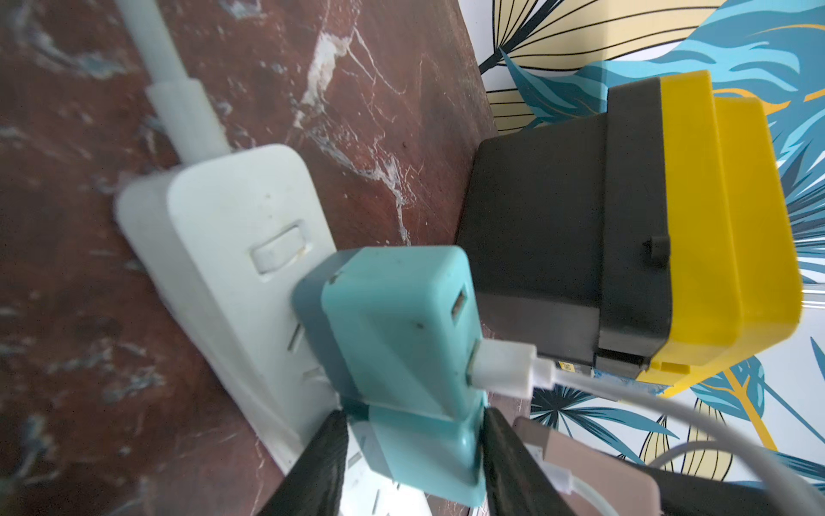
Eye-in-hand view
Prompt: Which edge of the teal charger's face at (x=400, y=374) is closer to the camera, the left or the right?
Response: Right

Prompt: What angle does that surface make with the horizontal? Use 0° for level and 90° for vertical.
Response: 82 degrees

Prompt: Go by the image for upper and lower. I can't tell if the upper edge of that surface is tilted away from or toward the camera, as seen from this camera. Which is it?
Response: Toward

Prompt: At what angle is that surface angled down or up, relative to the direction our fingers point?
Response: 3 degrees down

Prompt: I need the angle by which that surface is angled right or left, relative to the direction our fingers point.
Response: 22 degrees left

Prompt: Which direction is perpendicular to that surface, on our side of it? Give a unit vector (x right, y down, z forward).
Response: [-0.38, 0.46, -0.80]

